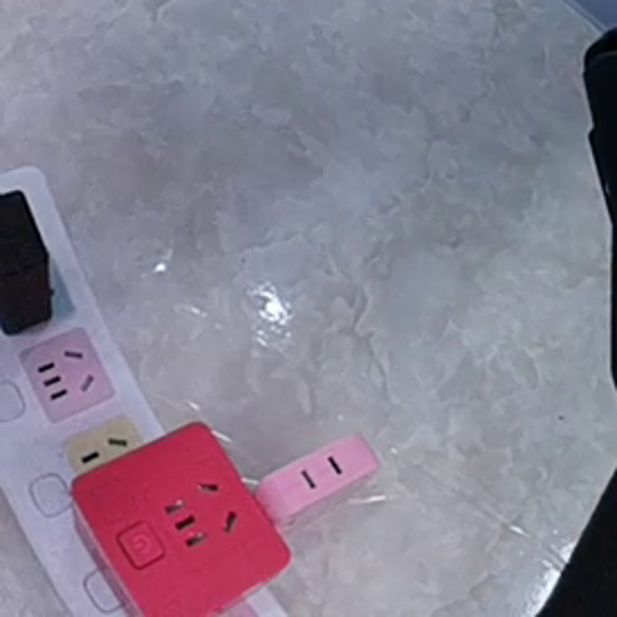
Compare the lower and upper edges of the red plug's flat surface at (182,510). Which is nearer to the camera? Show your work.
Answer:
Normal (right, down, forward): x=0.26, y=-0.46, z=-0.85
Result: lower
